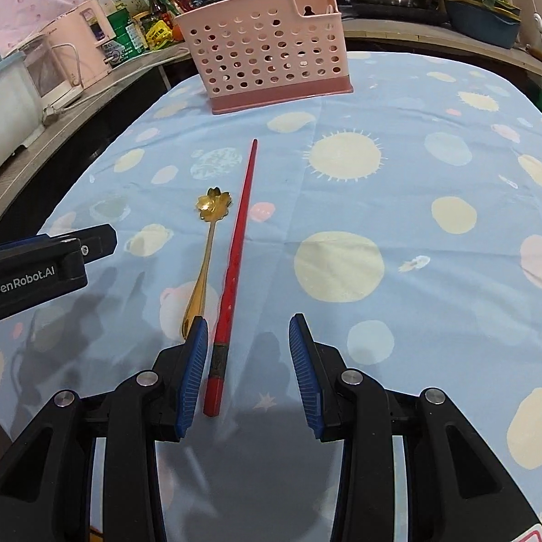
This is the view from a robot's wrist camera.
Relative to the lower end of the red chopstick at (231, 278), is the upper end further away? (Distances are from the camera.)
yes
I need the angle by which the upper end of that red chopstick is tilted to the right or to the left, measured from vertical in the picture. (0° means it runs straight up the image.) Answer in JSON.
{"direction": "right", "degrees": 9}
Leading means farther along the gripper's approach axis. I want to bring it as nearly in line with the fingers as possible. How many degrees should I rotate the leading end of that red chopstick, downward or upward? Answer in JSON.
{"turn": "down", "degrees": 39}
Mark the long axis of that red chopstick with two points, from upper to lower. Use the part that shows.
(255, 139) and (210, 416)
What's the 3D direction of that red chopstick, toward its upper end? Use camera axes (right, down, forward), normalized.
(0.06, -0.83, 0.55)
